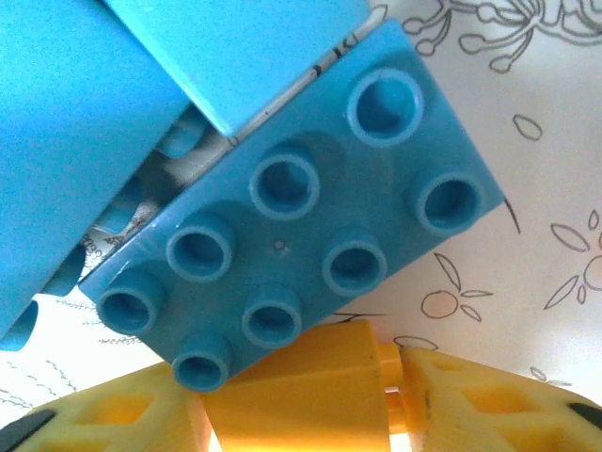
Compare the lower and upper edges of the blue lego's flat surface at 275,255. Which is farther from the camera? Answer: the lower edge
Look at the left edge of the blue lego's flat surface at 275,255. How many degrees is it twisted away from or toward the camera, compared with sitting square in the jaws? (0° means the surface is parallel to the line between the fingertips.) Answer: 0°
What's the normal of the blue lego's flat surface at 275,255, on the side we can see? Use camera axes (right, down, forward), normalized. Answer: x=-0.01, y=0.41, z=-0.91
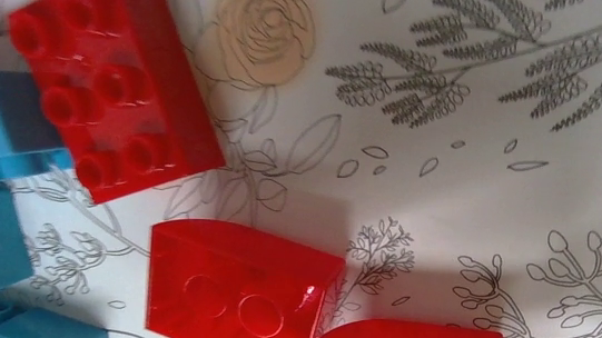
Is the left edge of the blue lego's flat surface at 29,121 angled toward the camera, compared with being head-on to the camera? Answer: yes
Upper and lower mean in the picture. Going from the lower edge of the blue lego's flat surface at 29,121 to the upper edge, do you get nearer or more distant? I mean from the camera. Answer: more distant
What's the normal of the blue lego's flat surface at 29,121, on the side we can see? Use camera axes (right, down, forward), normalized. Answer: x=0.89, y=-0.13, z=-0.44
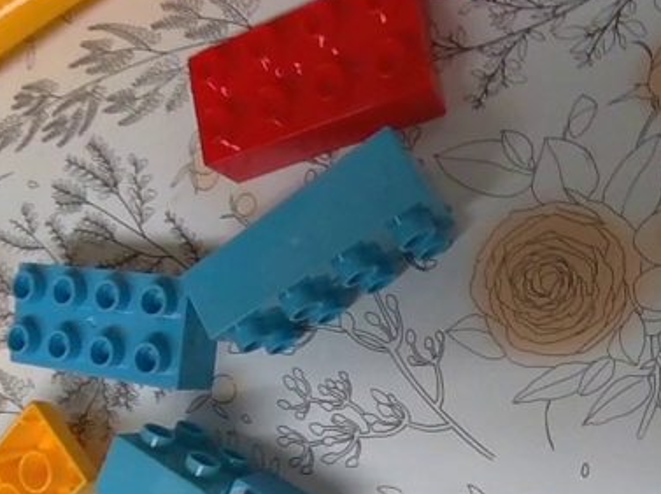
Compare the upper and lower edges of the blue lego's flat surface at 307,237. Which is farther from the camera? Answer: the upper edge
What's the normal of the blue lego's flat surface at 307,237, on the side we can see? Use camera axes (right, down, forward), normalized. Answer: x=-0.35, y=-0.16, z=-0.92
